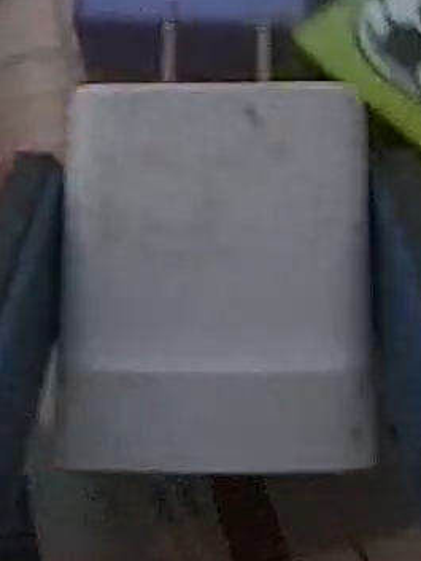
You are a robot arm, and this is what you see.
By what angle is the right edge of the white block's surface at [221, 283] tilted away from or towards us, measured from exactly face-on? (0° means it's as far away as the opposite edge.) Towards by 2 deg.
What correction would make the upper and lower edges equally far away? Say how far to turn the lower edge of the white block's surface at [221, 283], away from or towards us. Turn it away from us by 9 deg.
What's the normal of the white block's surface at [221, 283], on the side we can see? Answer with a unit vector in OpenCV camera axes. x=-0.04, y=-0.17, z=-0.98
